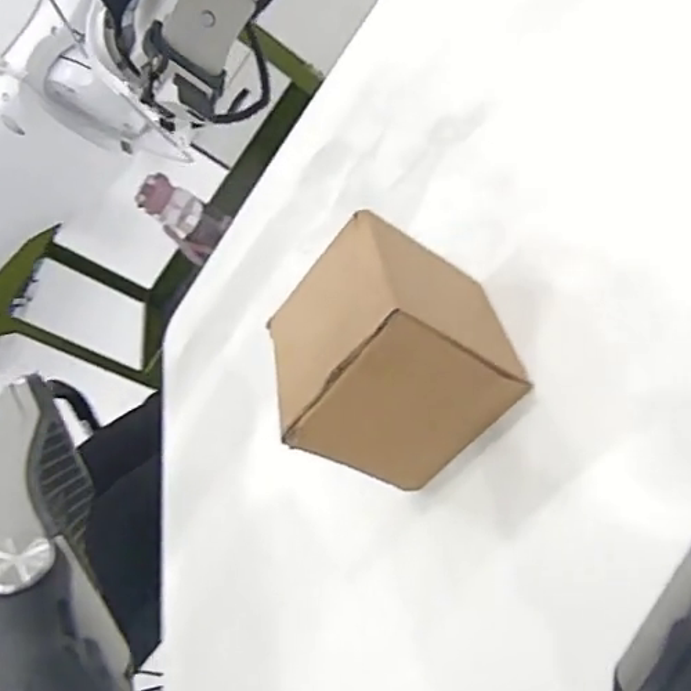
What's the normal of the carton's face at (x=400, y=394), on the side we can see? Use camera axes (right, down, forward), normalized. (0.09, 0.60, -0.80)
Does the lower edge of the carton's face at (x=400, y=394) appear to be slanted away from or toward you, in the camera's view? Away from me.
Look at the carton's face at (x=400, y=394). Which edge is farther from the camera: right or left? The right edge.
